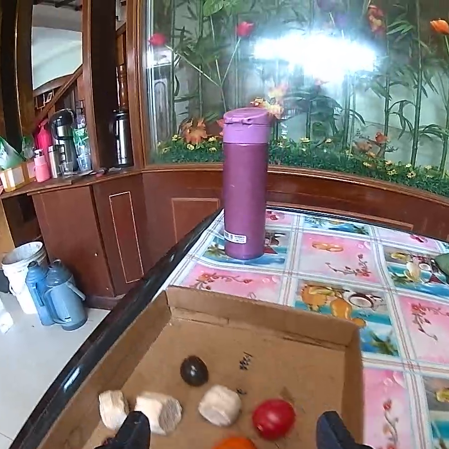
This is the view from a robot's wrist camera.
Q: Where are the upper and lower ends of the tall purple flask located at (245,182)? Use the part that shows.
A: (246,107) and (243,259)
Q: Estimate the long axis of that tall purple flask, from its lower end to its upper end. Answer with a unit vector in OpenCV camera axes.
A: [-0.01, -0.94, -0.35]
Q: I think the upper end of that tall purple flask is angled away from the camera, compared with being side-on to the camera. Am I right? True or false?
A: false
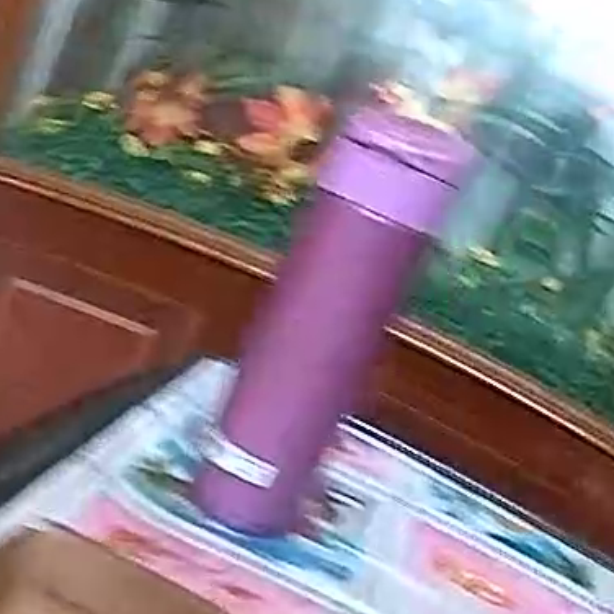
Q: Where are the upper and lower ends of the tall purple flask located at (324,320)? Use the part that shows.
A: (413,115) and (235,528)
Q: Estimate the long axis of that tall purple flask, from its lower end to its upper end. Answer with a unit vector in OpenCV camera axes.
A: [0.37, -0.91, -0.18]
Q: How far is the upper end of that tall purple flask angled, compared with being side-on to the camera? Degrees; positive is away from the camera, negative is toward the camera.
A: -12
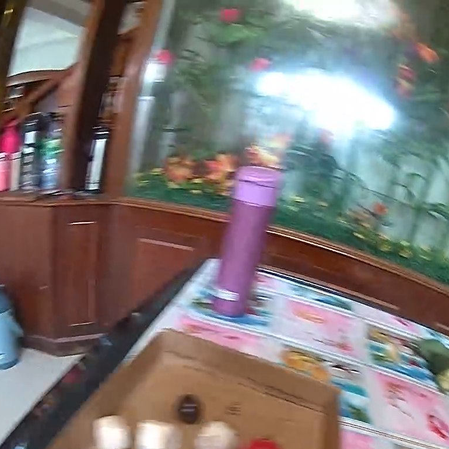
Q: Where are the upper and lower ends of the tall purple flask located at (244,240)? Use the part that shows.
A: (263,164) and (225,316)
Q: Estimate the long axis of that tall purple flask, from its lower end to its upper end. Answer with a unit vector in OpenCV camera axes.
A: [0.21, -0.96, -0.20]
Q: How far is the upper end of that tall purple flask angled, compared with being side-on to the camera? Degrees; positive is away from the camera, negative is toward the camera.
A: -14
